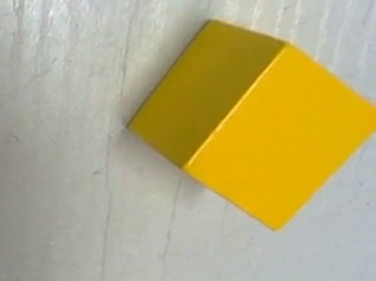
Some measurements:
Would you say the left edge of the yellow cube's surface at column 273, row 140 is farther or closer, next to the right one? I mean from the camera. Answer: Closer
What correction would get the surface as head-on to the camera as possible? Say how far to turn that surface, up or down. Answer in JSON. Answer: {"turn": "up", "degrees": 22}
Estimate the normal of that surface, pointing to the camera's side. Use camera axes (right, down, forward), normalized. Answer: x=0.42, y=0.32, z=-0.85
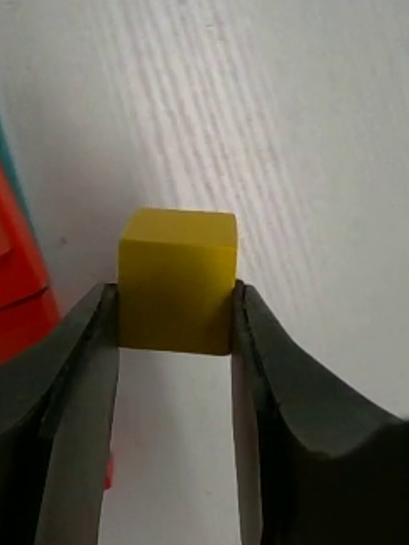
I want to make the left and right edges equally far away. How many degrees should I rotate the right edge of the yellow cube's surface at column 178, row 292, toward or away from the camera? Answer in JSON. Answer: {"turn": "away", "degrees": 5}
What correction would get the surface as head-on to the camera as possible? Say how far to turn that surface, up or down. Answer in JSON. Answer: {"turn": "up", "degrees": 21}
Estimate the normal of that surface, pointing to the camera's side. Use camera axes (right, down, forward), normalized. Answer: x=-0.04, y=0.32, z=-0.95
